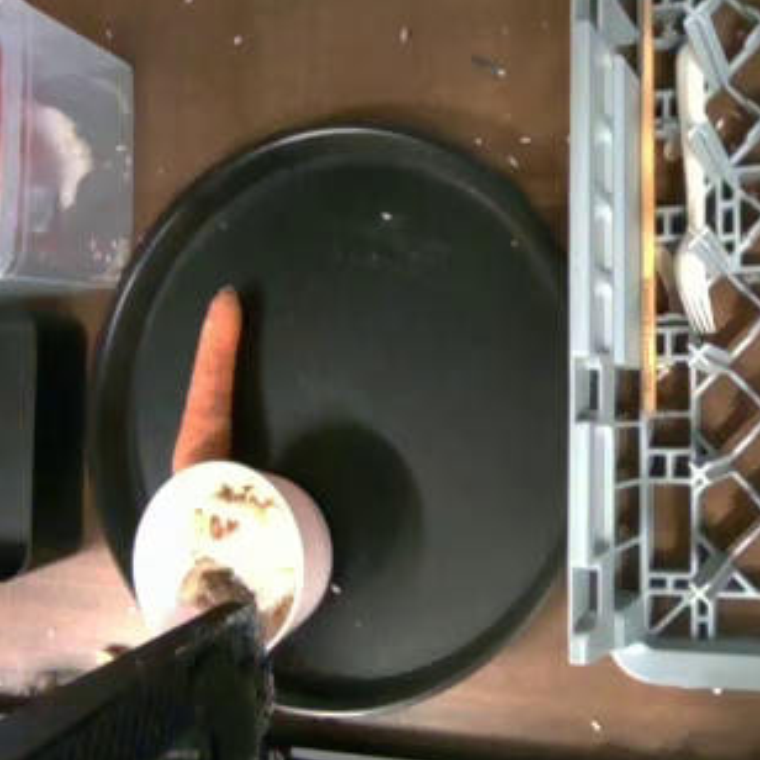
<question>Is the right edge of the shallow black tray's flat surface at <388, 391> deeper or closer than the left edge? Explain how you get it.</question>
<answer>Normal (right, down, forward): [-0.54, -0.04, -0.84]
Result: Closer</answer>
